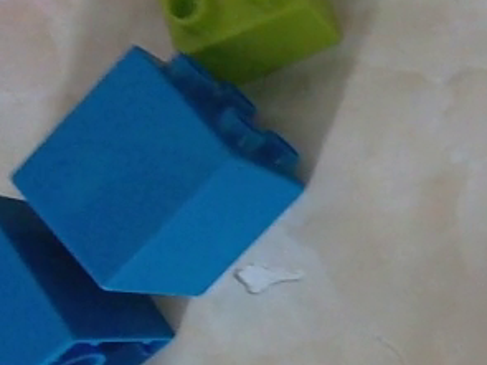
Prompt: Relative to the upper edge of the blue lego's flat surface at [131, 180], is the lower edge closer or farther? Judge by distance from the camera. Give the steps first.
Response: Normal (right, down, forward): [-0.49, -0.19, -0.85]
Result: Closer.

